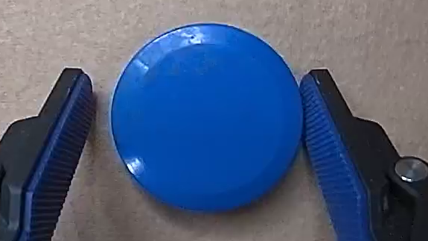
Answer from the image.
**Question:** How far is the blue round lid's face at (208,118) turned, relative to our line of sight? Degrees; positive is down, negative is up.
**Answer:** 5

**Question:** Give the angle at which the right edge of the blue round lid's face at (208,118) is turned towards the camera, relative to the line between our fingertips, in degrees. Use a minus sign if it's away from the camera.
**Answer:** 3

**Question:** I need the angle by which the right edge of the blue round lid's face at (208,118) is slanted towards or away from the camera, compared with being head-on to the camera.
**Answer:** towards the camera by 1°

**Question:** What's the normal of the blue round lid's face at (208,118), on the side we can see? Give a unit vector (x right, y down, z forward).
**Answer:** [0.00, 0.09, -1.00]

